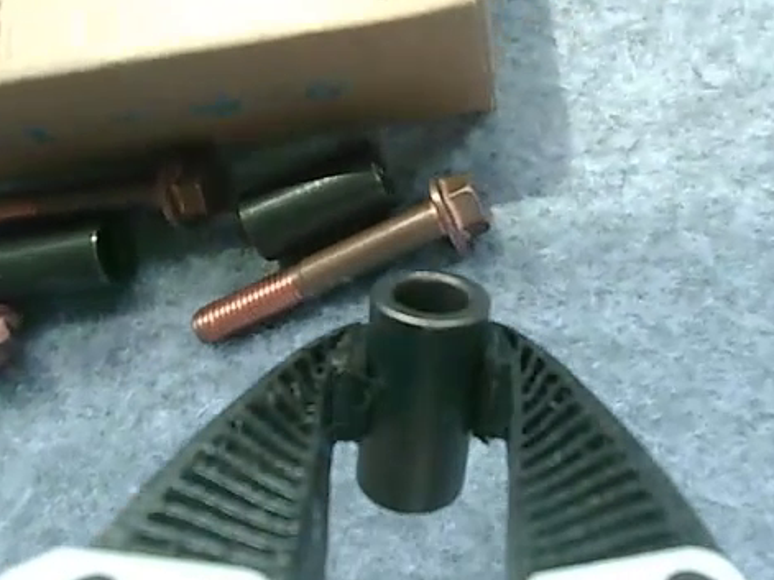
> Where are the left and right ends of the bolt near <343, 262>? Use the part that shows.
<195, 332> and <479, 197>
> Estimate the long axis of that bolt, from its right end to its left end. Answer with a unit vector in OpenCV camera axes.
(-0.88, 0.40, 0.27)
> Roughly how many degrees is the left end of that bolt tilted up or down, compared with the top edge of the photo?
down by 25 deg
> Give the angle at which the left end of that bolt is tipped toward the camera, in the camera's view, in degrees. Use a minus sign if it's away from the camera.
-18
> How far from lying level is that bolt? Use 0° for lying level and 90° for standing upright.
7 deg
